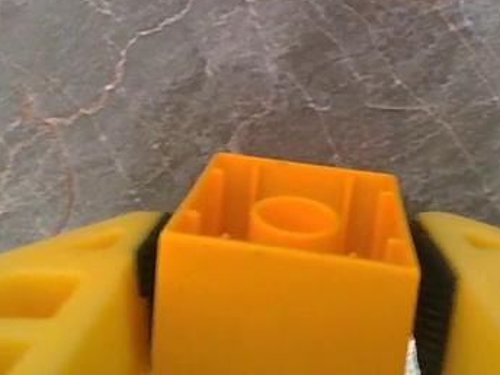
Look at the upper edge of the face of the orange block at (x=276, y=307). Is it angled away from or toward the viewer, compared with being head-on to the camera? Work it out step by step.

Normal (right, down, forward): [-0.18, 0.37, -0.91]
Result: toward the viewer

